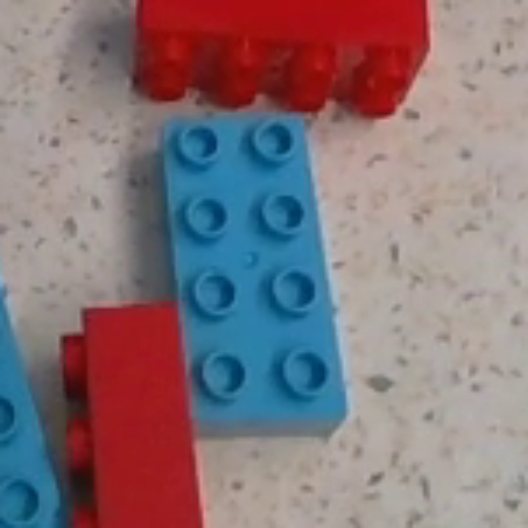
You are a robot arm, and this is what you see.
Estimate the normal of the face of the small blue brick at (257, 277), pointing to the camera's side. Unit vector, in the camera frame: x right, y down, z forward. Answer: [0.14, -0.29, -0.95]
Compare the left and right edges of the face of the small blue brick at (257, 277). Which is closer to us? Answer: left
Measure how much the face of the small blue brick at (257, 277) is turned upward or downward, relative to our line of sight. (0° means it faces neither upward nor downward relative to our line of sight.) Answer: 16 degrees up
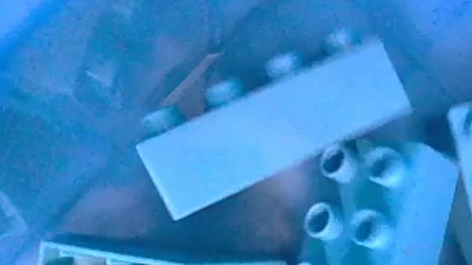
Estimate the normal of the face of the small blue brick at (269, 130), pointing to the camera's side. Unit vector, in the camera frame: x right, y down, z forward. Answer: [0.05, -0.04, -1.00]
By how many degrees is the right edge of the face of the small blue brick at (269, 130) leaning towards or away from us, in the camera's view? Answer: 6 degrees away
